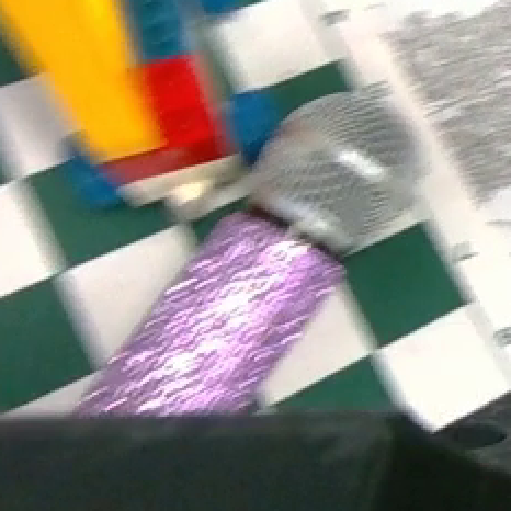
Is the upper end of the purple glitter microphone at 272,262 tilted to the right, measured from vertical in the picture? yep
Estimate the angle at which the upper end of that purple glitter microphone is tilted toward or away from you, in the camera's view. 3 degrees away from me
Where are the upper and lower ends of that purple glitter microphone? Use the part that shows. 389,106 and 136,442
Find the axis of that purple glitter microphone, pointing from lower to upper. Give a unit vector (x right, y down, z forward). (0.55, -0.84, 0.04)
